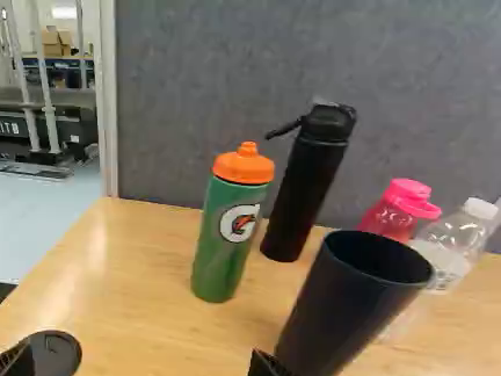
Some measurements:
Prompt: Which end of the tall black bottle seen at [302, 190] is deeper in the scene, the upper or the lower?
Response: lower

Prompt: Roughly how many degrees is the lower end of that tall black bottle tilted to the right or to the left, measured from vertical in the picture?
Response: left by 20°

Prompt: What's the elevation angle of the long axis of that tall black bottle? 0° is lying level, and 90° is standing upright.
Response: 88°

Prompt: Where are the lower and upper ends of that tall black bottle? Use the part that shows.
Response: [275, 260] and [333, 104]

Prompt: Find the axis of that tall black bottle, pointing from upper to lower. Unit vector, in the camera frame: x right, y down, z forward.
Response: [-0.18, 0.93, 0.32]

